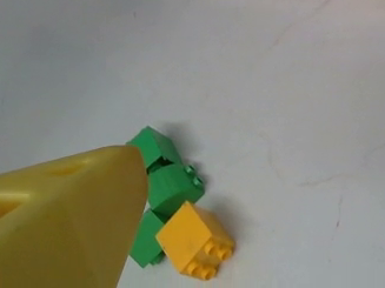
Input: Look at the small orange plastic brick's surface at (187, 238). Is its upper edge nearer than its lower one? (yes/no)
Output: No
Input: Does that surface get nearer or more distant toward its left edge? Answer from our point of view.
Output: More distant
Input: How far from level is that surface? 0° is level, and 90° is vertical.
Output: 1°
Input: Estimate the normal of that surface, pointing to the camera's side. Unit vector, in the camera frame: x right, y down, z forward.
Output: x=-0.57, y=-0.39, z=-0.72
